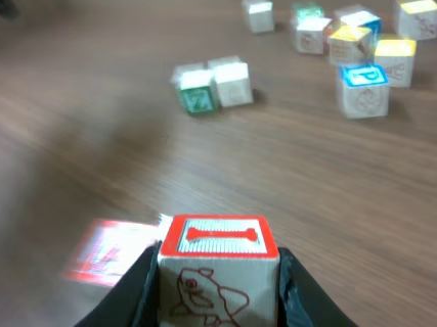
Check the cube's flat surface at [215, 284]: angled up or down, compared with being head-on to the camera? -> down
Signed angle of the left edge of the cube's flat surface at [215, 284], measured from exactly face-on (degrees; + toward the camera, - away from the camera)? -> 0
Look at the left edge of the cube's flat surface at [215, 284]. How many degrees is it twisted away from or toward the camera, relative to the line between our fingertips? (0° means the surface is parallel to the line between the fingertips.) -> 1° toward
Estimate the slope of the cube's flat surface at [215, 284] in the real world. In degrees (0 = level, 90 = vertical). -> 62°
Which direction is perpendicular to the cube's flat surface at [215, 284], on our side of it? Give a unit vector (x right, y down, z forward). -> x=0.01, y=0.23, z=-0.97
